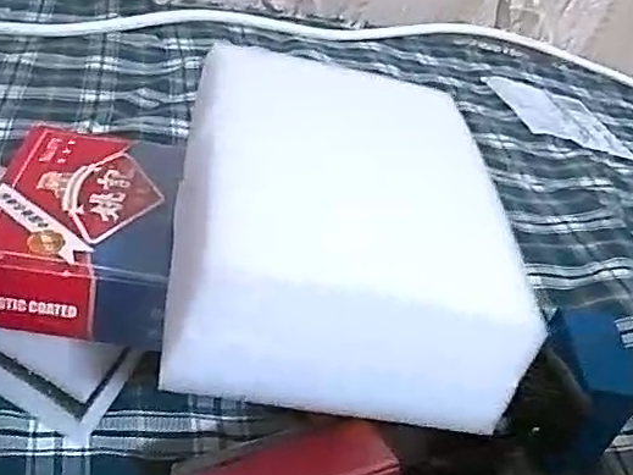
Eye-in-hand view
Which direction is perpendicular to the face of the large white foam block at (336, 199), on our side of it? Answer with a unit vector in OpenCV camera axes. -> (0.26, -0.76, -0.60)
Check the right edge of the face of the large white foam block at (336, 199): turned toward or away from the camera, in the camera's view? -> Away from the camera
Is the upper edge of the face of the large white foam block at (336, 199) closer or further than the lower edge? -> Further
